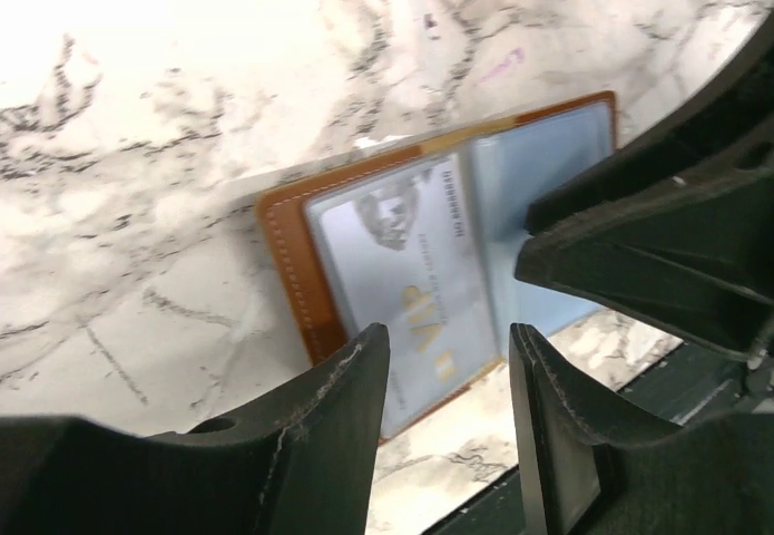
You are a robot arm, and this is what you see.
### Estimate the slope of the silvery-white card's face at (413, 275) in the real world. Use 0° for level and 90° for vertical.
3°

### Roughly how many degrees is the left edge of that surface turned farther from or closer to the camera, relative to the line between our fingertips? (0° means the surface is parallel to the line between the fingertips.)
38° closer

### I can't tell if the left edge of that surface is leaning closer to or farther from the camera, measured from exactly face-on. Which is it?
closer

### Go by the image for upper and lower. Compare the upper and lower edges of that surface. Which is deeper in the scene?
lower

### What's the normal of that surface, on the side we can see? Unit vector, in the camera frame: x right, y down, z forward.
[0.48, 0.23, -0.85]

